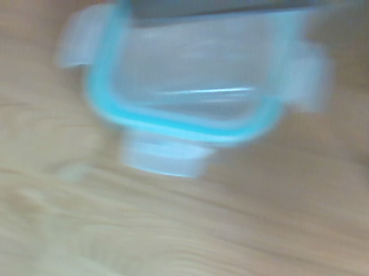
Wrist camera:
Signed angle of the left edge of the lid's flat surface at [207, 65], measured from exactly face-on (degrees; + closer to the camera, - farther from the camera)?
7

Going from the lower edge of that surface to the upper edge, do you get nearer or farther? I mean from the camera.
Farther

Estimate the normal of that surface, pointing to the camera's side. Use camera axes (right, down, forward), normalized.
[0.07, -0.47, -0.88]

